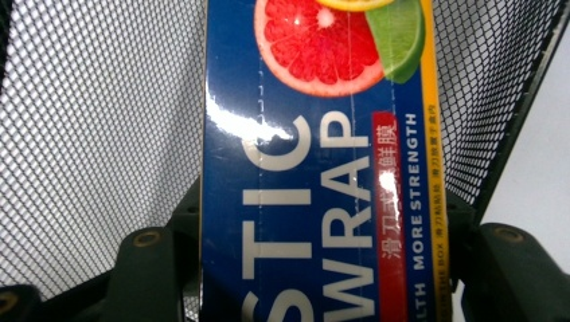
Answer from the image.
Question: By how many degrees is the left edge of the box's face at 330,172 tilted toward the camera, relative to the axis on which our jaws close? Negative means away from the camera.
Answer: -4

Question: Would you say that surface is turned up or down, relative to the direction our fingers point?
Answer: Up.

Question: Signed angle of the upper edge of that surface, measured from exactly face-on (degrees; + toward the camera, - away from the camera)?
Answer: -2

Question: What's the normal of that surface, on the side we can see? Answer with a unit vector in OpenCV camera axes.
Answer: (-0.06, -0.06, -1.00)

